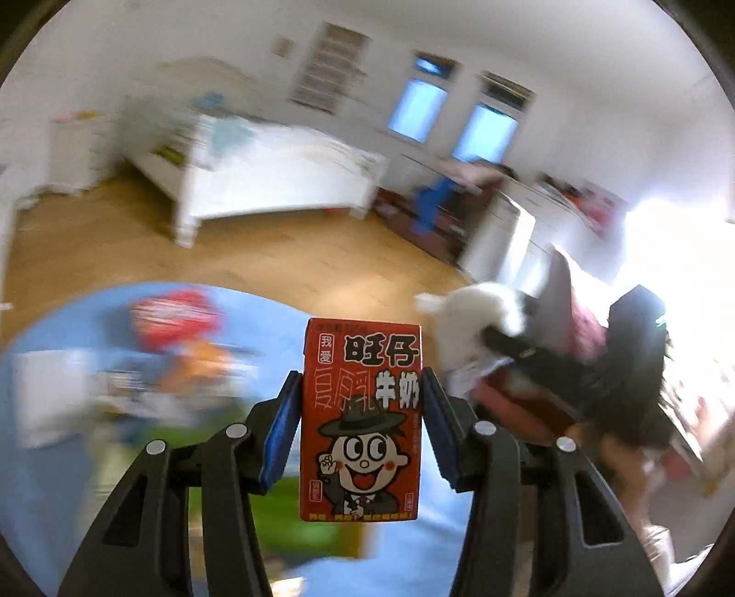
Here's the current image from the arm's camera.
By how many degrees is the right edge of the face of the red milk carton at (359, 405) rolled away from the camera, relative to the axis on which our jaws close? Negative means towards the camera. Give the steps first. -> Normal (right, down, forward): (0.09, -0.43, -0.90)
Line between the fingertips: (1.00, 0.01, 0.04)
Result: 3
